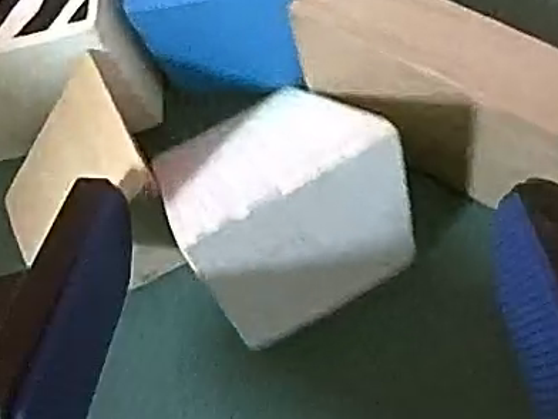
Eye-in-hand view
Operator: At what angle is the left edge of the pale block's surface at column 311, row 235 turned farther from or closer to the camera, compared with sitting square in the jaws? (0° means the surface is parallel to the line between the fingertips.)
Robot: 25 deg closer
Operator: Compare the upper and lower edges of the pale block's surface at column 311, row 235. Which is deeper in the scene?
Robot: lower
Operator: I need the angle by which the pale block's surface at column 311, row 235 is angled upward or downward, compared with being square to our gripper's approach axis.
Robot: 20 deg down
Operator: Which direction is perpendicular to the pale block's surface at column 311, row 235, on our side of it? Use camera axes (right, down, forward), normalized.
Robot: [0.40, 0.69, -0.60]
